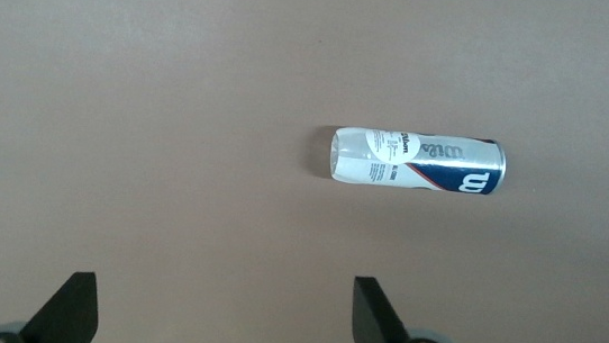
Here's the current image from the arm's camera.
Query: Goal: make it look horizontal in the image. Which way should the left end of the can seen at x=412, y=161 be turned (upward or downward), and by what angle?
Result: Turn it 5 deg down.
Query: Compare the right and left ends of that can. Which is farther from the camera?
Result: Right.
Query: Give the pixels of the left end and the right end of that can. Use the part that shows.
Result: x=330, y=153 and x=505, y=169
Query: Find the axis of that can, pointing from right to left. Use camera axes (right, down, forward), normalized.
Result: [-0.99, -0.09, -0.10]
